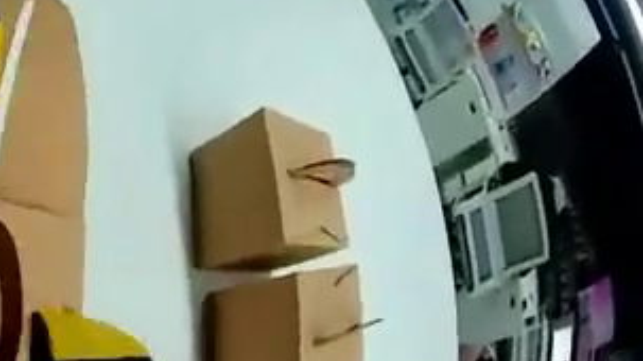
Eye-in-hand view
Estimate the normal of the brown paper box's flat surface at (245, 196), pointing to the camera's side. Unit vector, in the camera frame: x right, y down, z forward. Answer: [-0.52, -0.13, -0.84]
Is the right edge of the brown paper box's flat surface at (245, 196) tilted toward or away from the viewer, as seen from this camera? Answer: Toward.
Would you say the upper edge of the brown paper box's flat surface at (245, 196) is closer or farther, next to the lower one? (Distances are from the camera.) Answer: Farther.
